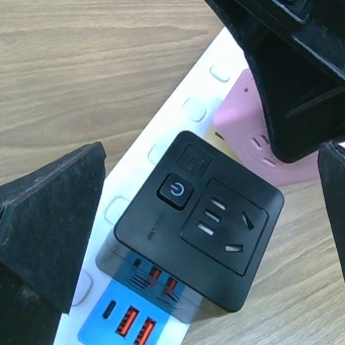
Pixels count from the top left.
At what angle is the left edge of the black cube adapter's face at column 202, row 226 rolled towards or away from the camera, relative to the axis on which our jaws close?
21 deg towards
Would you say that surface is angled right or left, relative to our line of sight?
Right
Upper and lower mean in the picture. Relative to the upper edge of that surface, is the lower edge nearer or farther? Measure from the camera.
Nearer
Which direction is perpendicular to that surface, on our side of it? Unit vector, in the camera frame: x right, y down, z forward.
x=0.23, y=-0.35, z=-0.91
